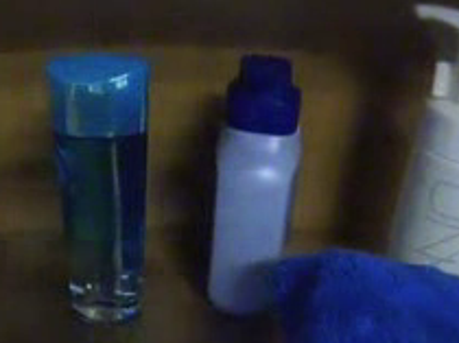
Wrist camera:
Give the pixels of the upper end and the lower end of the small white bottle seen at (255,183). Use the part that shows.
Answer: (269,55) and (235,314)
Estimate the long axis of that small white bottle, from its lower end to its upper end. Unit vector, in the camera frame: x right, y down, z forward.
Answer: [0.10, -0.92, -0.37]
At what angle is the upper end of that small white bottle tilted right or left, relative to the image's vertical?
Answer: Right by 7°
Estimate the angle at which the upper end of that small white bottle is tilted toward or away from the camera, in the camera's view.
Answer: Toward the camera by 24°
